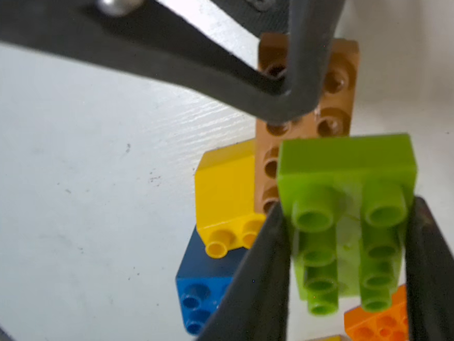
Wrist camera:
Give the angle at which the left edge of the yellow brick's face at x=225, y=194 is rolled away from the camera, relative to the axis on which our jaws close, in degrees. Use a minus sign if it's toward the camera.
6
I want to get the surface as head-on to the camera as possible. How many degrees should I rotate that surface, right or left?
turn it right by 22°
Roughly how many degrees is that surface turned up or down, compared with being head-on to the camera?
up by 7°
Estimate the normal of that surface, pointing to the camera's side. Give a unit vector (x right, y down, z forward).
(-0.38, -0.16, -0.91)
